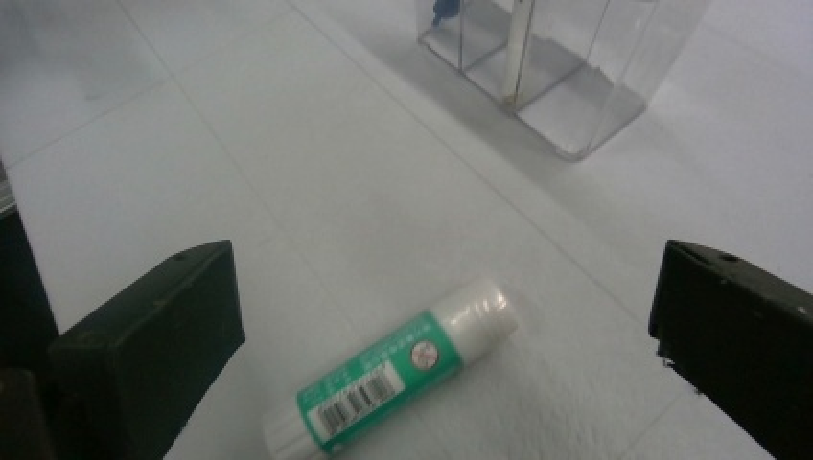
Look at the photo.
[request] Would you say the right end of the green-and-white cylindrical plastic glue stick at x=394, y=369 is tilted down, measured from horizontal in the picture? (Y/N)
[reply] N
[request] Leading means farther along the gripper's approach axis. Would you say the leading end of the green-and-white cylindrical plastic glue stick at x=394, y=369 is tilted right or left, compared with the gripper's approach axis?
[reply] right
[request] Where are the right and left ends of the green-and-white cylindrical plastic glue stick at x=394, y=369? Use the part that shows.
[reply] x=506, y=298 and x=268, y=449
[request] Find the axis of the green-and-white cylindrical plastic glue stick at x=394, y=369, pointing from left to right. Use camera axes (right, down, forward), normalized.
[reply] (0.85, -0.49, 0.18)
